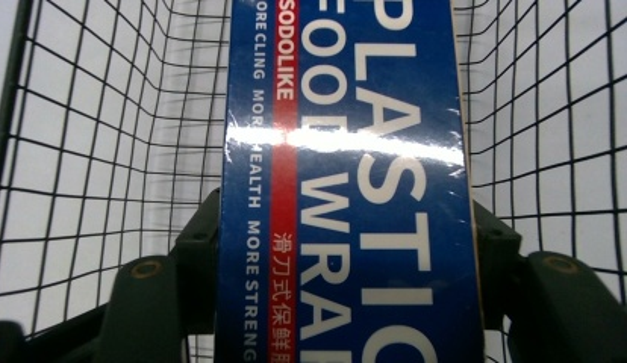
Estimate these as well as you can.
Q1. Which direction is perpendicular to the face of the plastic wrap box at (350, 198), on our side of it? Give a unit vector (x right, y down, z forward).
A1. x=0.01, y=-0.17, z=-0.99

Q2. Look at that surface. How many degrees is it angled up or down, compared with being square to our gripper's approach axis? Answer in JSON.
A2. {"direction": "up", "degrees": 27}

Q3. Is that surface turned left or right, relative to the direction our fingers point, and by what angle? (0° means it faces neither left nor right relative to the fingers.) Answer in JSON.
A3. {"direction": "left", "degrees": 1}

